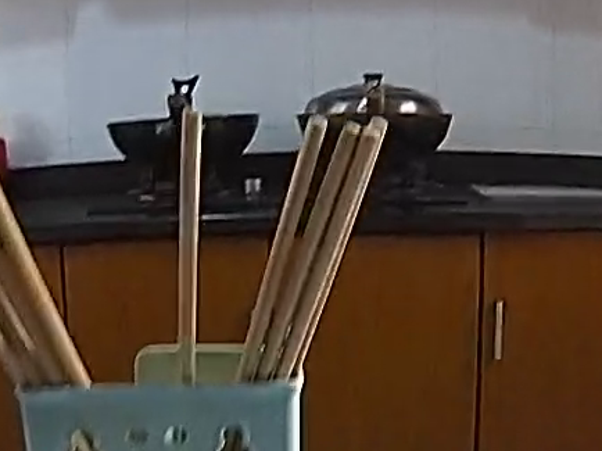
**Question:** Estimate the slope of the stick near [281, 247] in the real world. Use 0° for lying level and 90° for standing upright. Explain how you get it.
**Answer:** Ends: upper [320, 115]; lower [243, 380]
Axis, lower to upper (right, down, forward): (0.26, -0.87, -0.41)
Up: (-0.01, -1.00, -0.07)
Result: 64 degrees

